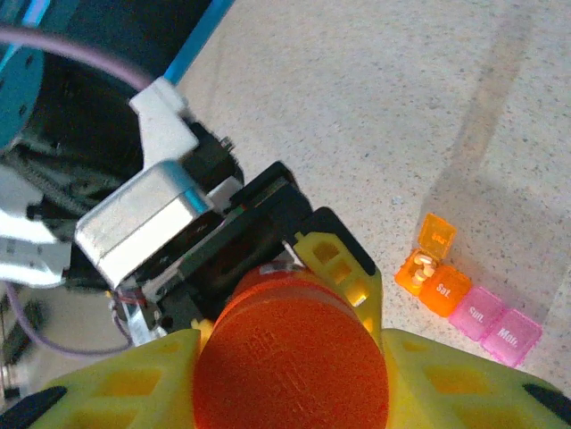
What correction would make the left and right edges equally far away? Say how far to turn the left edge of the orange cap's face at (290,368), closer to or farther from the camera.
turn it farther from the camera by 2°

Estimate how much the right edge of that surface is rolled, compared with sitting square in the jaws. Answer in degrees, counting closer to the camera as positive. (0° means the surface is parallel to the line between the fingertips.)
-2

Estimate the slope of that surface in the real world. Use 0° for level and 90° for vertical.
36°

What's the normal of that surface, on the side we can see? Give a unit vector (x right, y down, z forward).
[0.02, -0.09, -1.00]

